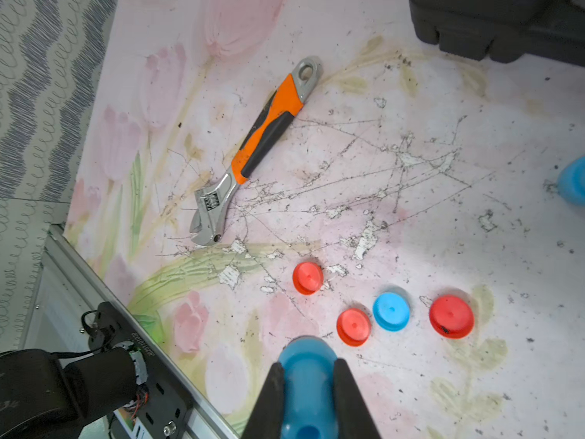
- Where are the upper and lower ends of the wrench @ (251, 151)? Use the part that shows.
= (317, 57) and (190, 239)
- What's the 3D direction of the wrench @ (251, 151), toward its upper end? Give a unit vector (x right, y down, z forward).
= x=0.63, y=-0.69, z=-0.34
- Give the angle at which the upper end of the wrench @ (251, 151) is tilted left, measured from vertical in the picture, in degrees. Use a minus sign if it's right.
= -35
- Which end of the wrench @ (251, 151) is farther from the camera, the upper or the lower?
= The lower end
